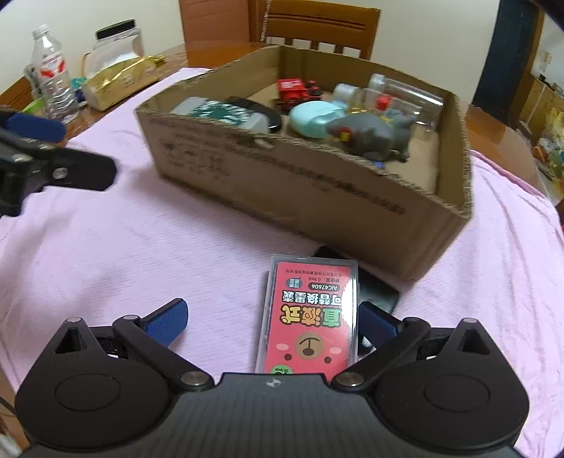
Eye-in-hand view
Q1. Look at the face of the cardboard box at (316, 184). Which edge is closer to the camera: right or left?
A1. the right edge

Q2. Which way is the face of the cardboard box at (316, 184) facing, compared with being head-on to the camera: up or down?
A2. down

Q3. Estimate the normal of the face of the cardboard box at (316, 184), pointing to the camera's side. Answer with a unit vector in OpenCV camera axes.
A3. x=-0.47, y=0.69, z=-0.55

